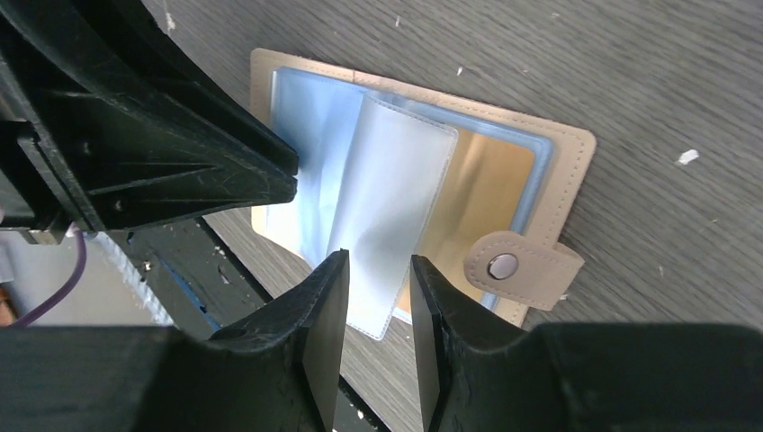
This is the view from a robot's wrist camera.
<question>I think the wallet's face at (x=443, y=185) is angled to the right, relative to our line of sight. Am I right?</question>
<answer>No</answer>
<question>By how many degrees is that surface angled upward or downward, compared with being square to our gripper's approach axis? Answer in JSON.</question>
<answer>{"direction": "up", "degrees": 33}</answer>
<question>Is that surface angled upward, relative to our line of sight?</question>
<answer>No</answer>
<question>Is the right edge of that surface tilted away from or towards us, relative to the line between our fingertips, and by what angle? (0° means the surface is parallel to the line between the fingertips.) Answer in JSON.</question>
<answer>{"direction": "towards", "degrees": 23}</answer>
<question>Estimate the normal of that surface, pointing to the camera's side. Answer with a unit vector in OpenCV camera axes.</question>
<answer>[-0.40, 0.27, -0.88]</answer>
